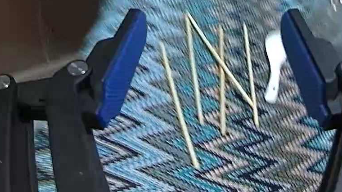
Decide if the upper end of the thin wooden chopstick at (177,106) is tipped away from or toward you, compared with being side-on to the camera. Away
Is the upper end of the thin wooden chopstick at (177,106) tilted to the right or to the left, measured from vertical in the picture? Left
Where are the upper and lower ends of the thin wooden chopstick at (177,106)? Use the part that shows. (160,41) and (197,169)
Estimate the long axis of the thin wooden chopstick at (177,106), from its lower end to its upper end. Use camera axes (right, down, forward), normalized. (-0.21, -0.89, 0.40)
